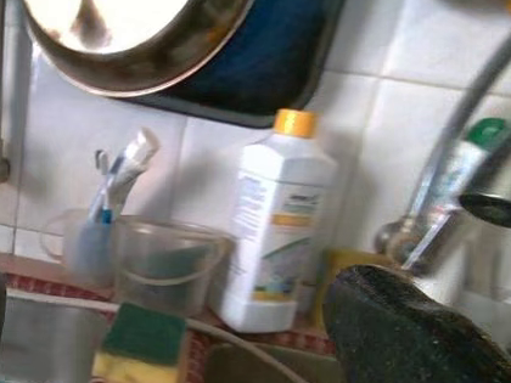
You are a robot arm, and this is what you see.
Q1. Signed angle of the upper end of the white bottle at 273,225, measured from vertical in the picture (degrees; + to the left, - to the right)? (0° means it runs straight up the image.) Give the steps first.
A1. Ends: upper 299,111; lower 248,334
Result: -13

